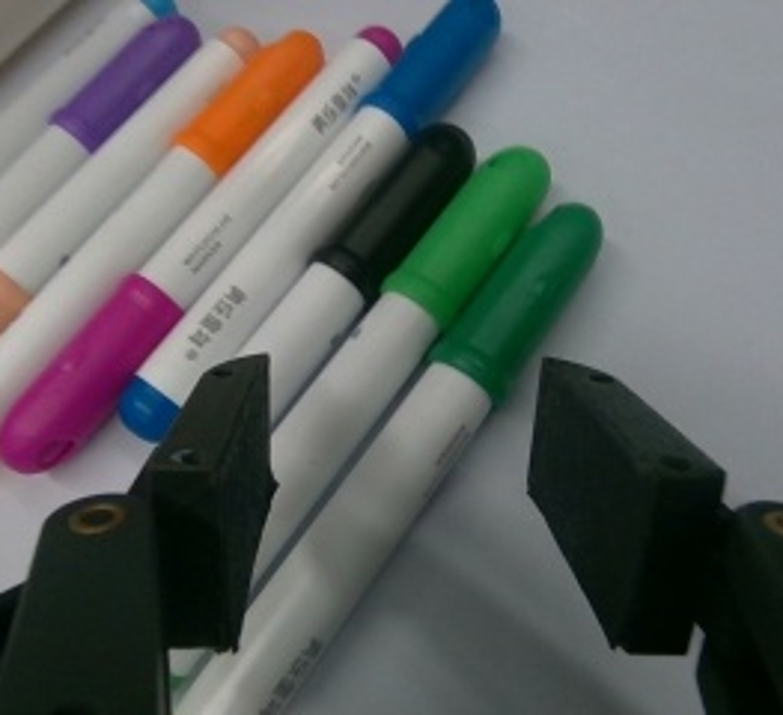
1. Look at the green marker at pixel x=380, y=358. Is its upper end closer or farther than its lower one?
Farther.
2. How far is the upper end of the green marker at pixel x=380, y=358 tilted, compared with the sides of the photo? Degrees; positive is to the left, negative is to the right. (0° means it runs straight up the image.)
-35
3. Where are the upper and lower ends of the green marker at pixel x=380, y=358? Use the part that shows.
x=530, y=148 and x=233, y=564
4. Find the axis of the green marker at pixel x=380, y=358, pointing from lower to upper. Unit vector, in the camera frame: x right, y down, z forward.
[0.56, -0.79, 0.26]
